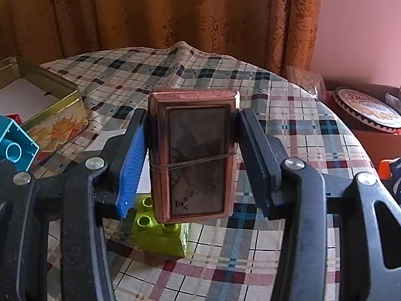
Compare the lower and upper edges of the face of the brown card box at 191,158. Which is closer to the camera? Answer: the upper edge
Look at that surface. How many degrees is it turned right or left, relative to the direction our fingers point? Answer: 7 degrees right
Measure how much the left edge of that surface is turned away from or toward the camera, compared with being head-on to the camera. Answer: 8 degrees toward the camera
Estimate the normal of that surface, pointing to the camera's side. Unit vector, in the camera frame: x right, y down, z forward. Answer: x=0.15, y=0.38, z=-0.91
